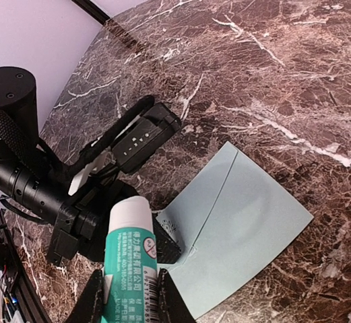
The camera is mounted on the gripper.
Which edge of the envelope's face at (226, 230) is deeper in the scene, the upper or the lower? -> upper
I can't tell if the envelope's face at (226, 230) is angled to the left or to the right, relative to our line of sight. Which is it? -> left
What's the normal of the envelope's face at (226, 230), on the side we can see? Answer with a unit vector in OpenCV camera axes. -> x=-0.52, y=-0.39, z=-0.76
